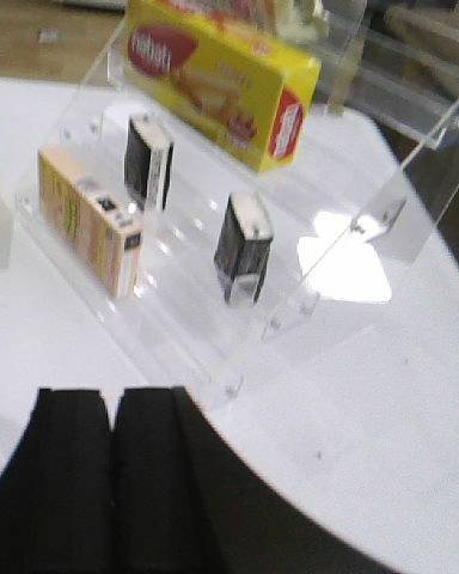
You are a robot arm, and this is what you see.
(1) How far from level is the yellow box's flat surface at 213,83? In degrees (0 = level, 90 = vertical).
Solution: 88°
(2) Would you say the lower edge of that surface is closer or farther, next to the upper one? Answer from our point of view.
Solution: Farther
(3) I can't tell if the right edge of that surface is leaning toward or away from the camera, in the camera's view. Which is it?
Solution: Toward
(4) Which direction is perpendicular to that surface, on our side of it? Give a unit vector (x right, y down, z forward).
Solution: x=-0.74, y=0.36, z=-0.57
